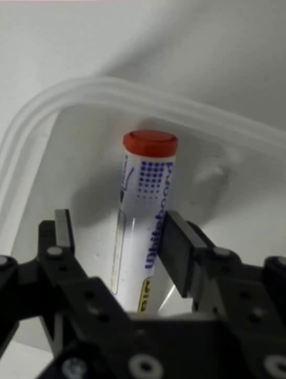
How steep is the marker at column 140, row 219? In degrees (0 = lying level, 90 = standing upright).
0°
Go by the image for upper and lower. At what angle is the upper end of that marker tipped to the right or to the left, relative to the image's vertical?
right by 8°
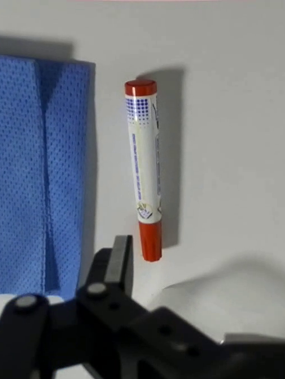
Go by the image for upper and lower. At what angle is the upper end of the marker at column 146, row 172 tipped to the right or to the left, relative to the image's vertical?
left by 4°
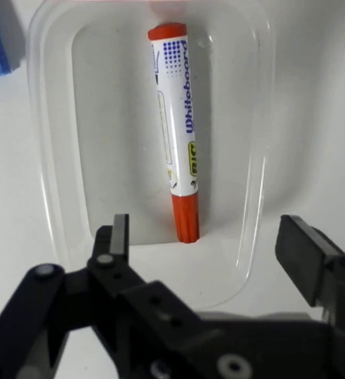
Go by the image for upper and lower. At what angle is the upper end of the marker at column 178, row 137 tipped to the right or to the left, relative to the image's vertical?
left by 5°
